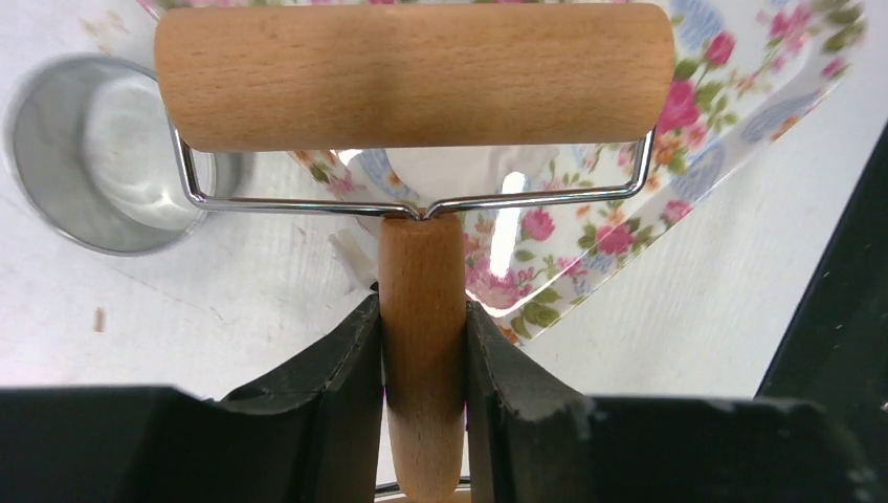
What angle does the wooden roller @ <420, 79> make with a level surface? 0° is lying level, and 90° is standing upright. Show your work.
Ends: left <160, 84>; right <671, 77>
Axis, right to left (right, down, forward): (-1.00, 0.02, -0.02)
Up: (0.10, 0.28, -0.96)
Result: 4 degrees
